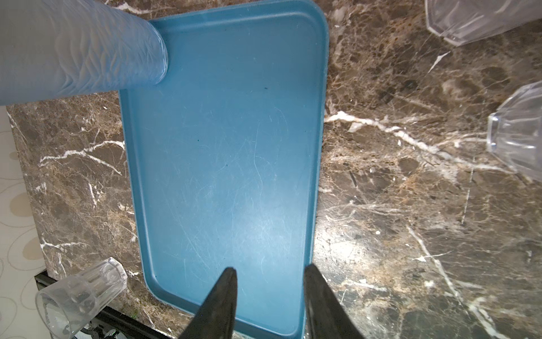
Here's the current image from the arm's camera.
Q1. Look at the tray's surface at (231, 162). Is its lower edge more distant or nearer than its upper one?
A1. more distant

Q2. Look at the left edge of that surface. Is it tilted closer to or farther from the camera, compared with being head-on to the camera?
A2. farther from the camera

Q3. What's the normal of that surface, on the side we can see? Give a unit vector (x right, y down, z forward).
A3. [-0.31, 0.22, -0.93]

